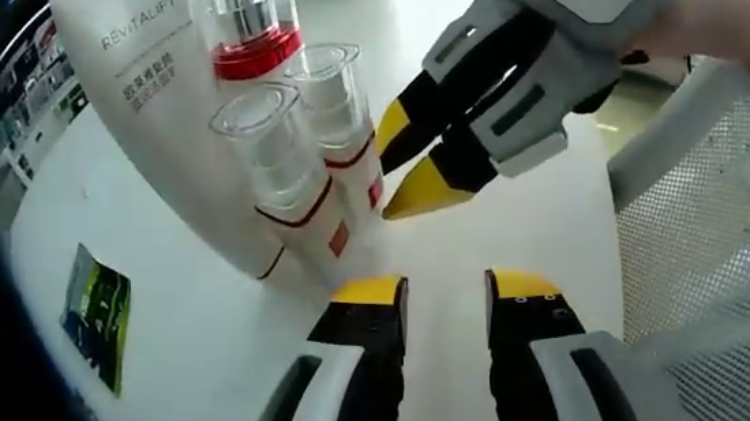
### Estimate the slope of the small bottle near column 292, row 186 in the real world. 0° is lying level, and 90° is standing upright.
82 degrees

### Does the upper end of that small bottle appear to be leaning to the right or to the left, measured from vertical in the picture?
left

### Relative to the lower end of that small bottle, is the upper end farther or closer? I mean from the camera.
closer

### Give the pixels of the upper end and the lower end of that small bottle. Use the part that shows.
column 248, row 89 and column 349, row 276

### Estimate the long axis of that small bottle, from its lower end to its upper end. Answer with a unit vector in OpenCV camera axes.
(-0.23, -0.64, -0.73)

